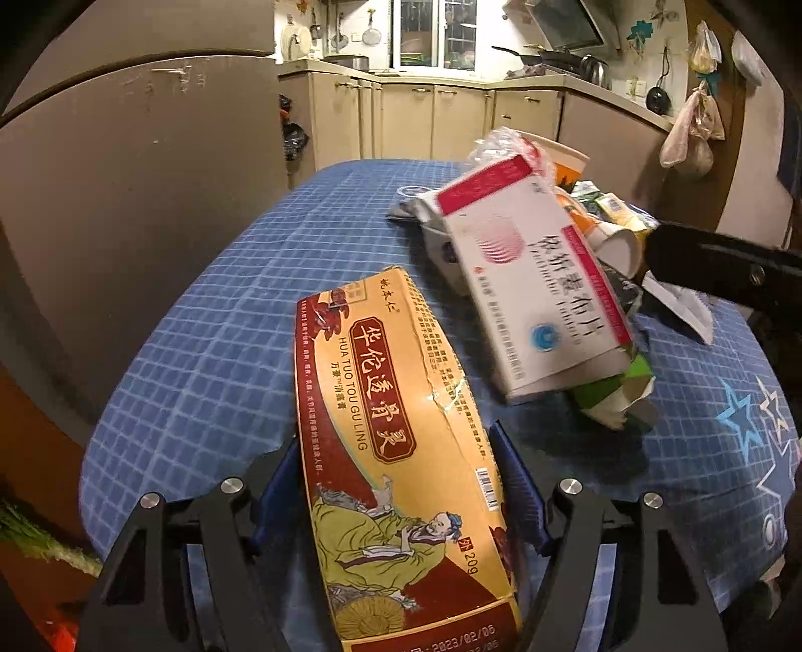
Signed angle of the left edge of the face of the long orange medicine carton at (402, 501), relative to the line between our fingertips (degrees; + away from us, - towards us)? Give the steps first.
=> Normal (right, down, forward): (-0.02, -0.72, -0.70)
Line between the fingertips: (1.00, 0.01, 0.02)
Result: 2
